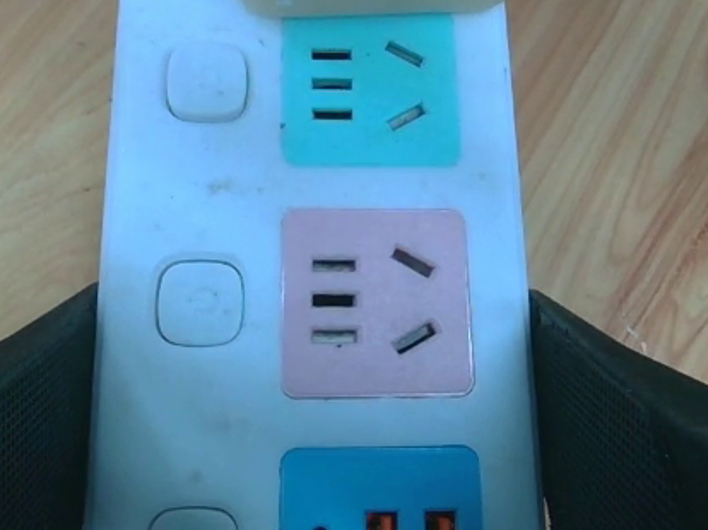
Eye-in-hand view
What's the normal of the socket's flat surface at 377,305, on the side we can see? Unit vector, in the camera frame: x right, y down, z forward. [0.09, -0.19, -0.98]
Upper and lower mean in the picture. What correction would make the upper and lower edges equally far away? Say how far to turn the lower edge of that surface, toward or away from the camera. Turn it 8 deg away from the camera.
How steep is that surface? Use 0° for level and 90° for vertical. 1 deg.
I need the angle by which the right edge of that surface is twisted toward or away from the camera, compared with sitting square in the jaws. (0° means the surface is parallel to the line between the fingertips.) 3 deg away from the camera.
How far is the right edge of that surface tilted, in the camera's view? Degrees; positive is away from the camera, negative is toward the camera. 7
